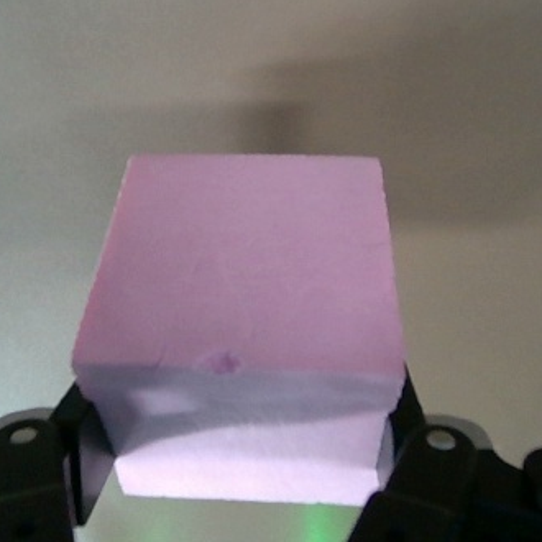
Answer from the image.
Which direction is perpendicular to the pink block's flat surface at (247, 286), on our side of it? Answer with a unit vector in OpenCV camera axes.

(-0.01, -0.57, -0.82)

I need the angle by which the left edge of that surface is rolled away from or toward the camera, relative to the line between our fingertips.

Toward the camera by 1°.

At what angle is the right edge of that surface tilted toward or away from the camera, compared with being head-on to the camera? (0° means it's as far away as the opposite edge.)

Toward the camera by 3°.

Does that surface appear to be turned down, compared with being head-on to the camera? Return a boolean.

False

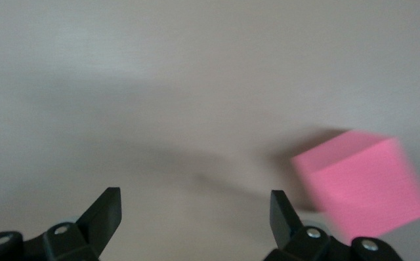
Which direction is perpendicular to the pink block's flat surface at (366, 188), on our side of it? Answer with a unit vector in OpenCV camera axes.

(-0.12, 0.08, -0.99)

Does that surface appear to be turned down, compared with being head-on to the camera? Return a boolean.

True

